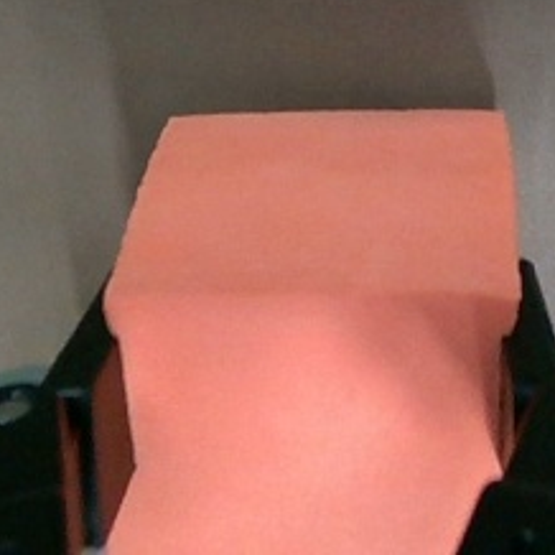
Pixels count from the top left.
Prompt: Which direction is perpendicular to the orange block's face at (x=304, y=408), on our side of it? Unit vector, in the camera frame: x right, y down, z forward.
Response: [-0.13, 0.49, -0.86]

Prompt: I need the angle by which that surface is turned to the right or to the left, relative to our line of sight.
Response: left by 7 degrees

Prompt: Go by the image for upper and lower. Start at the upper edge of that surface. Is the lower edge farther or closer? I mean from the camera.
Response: farther

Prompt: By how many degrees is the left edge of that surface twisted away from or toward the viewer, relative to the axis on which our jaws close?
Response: away by 2 degrees

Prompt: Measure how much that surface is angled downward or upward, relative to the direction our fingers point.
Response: down by 4 degrees

